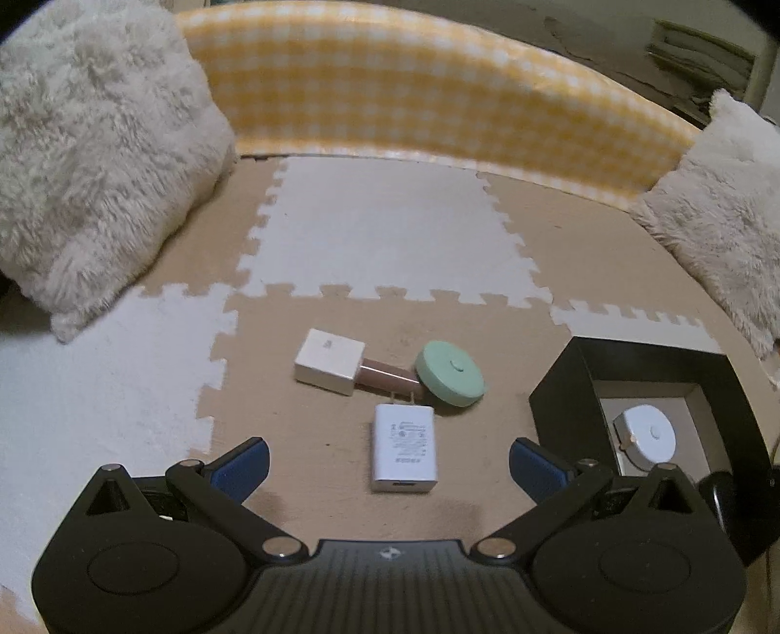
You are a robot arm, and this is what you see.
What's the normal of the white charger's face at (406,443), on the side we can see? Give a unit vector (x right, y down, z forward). (0.17, -0.65, -0.74)
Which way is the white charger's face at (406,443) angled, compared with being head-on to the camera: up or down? Up
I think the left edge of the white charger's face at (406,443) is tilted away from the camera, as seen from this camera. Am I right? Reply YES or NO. NO
